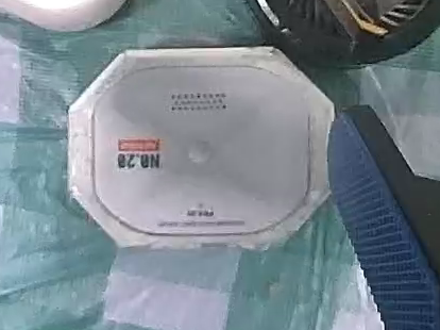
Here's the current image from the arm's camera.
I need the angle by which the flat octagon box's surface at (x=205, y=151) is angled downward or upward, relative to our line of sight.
Down by 6°.
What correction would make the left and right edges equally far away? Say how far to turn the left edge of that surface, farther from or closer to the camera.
Turn it closer to the camera by 1°.
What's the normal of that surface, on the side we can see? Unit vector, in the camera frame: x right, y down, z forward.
(0.00, 0.12, -0.99)
